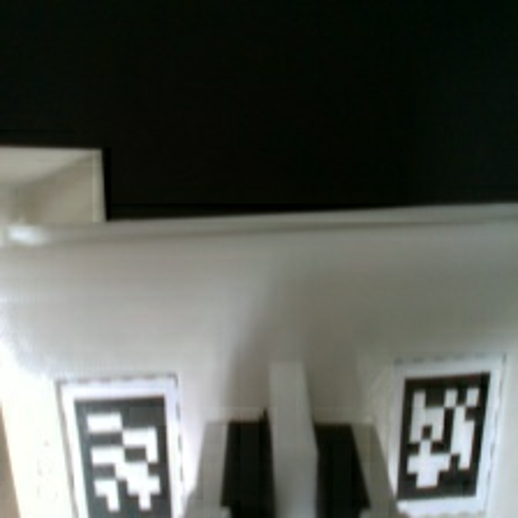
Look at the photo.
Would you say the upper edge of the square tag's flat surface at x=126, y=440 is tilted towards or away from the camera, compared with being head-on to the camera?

Towards the camera.

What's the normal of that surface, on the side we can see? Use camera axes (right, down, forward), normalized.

(0.01, 0.31, -0.95)

